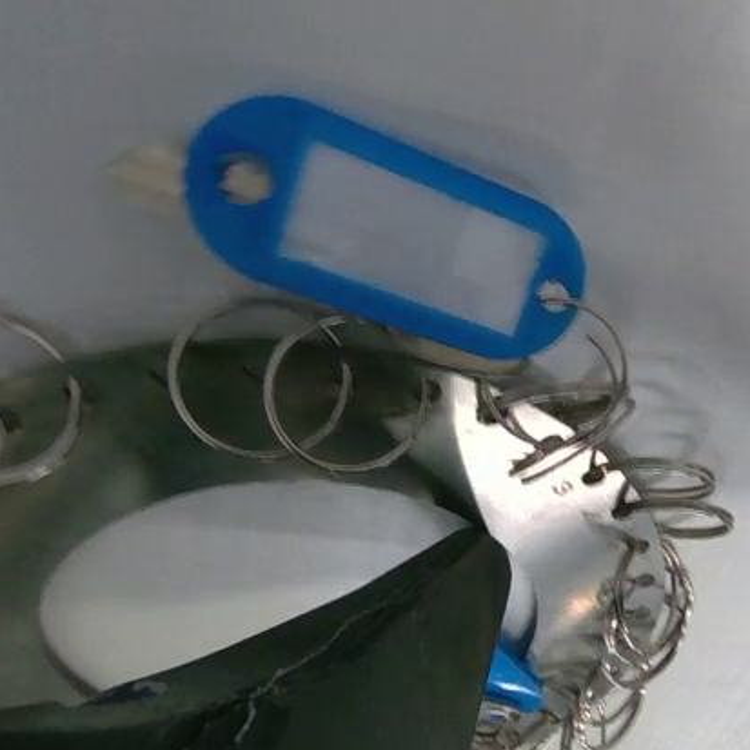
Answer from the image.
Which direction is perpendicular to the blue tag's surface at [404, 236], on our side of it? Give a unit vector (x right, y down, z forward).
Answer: x=-0.01, y=0.47, z=-0.88
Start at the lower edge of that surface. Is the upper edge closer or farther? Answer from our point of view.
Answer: closer
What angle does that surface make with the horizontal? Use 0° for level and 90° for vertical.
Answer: 7 degrees
